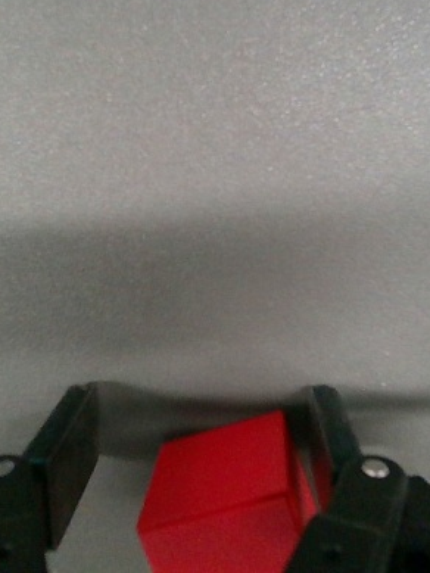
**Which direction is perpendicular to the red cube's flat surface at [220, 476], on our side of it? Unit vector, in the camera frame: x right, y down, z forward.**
[-0.28, -0.92, -0.27]

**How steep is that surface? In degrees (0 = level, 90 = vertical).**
86°

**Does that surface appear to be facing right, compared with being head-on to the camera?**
no

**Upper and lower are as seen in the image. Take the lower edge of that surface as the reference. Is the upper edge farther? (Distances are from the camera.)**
yes

